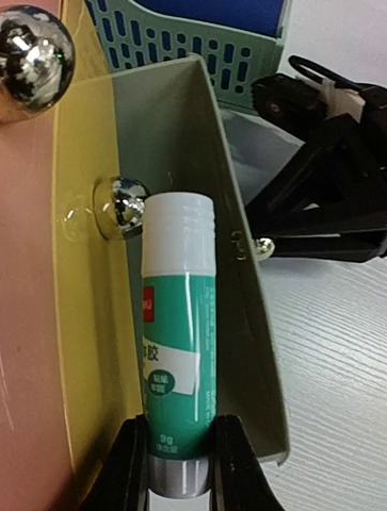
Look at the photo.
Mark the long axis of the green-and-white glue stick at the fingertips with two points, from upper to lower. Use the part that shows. (176, 193) and (182, 497)
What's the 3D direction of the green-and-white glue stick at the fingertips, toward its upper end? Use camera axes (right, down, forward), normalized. [-0.02, -0.99, 0.12]
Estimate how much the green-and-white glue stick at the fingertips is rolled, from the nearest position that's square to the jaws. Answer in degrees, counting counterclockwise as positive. 1
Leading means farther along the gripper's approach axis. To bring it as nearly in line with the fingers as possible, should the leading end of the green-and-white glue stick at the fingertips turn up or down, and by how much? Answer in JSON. {"turn": "down", "degrees": 57}
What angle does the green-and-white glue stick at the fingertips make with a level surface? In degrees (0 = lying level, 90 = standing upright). 8 degrees
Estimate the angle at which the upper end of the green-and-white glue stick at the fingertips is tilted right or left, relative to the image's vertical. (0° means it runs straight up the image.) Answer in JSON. {"direction": "left", "degrees": 1}
